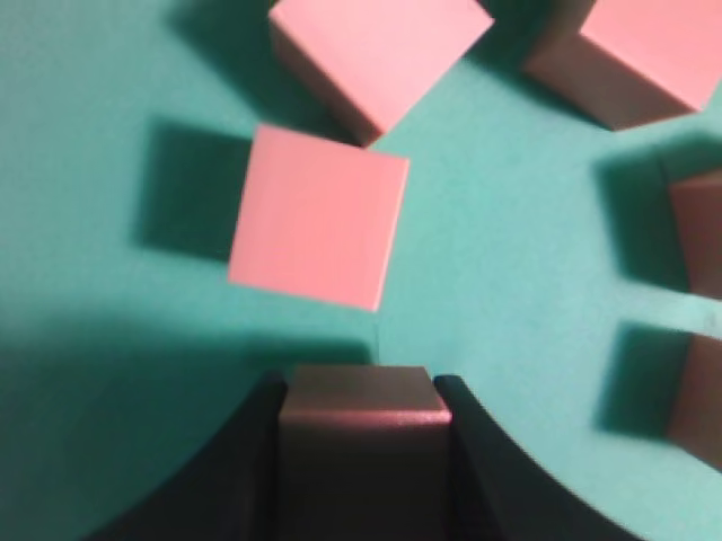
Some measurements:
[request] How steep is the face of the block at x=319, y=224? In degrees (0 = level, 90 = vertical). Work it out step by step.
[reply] Normal (right, down, forward): [0.11, 0.08, -0.99]
Up: [0.13, 0.11, -0.99]
Result: 2 deg
